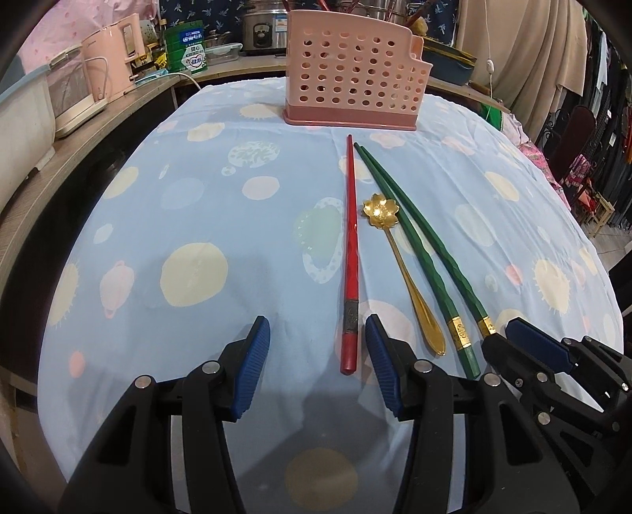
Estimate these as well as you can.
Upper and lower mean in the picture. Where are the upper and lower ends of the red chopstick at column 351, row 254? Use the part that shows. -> column 349, row 134 and column 348, row 374
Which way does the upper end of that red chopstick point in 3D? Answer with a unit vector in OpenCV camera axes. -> x=0.09, y=-0.81, z=0.59
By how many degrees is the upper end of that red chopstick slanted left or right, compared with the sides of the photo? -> 0 degrees
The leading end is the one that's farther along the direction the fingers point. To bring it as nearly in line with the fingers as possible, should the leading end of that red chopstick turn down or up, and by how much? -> Turn it down by 39 degrees
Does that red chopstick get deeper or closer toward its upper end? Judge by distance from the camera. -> Deeper
